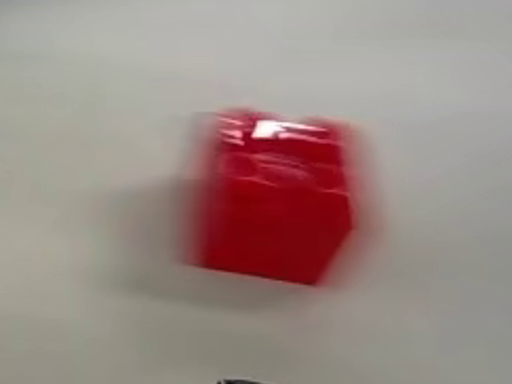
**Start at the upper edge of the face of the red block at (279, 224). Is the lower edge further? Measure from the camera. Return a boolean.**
True

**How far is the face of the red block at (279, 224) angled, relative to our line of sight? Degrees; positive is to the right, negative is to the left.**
3

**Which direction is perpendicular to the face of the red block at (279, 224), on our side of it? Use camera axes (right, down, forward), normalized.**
x=0.03, y=0.42, z=-0.91

